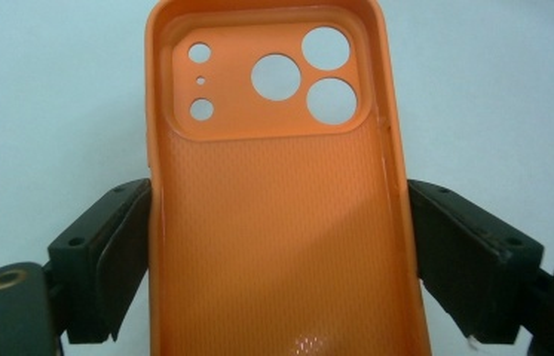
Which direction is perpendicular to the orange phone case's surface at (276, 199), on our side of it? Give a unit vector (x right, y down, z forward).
(0.10, -0.15, -0.98)

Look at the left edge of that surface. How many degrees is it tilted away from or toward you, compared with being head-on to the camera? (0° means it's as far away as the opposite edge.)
6° toward me.

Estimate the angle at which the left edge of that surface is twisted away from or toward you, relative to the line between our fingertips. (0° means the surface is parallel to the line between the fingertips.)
0°.

